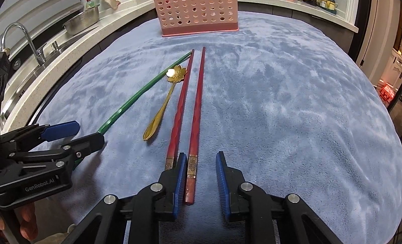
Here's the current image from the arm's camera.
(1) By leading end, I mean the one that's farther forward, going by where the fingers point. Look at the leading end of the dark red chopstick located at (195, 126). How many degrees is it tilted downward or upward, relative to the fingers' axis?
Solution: Up by 35°
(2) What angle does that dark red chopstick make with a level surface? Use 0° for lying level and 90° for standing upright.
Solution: 2°
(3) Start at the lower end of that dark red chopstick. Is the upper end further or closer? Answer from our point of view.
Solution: Further
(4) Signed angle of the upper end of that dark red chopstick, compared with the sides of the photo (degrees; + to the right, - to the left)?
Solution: 6
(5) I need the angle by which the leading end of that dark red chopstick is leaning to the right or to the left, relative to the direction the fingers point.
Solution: Right by 4°
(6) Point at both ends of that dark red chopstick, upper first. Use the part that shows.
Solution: (204, 46) and (188, 204)
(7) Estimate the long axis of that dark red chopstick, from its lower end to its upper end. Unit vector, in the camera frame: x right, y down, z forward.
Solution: x=0.06, y=-0.77, z=0.64
